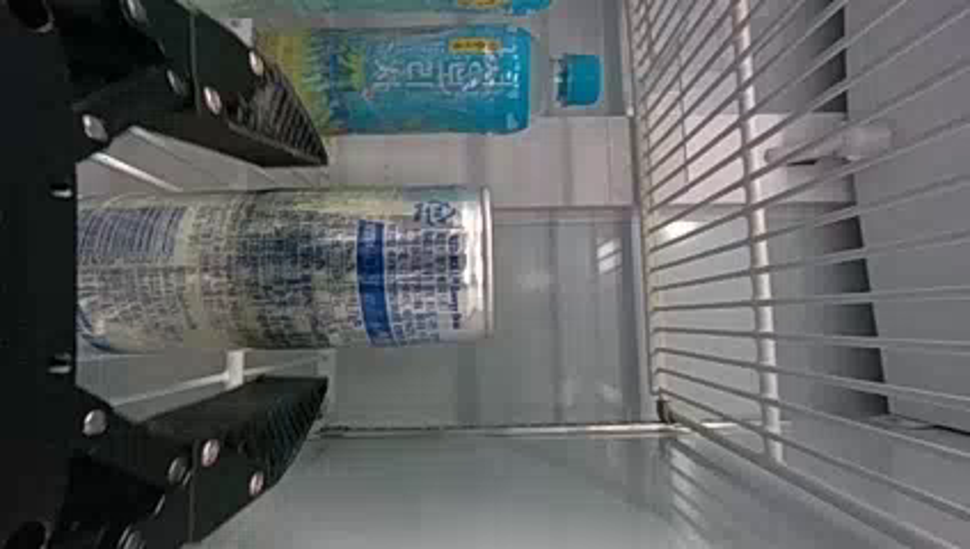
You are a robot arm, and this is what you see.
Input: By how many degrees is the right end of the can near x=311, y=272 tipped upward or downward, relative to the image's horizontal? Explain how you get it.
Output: Ends: right x=492, y=267; left x=78, y=278
Result: Upward by 2°.
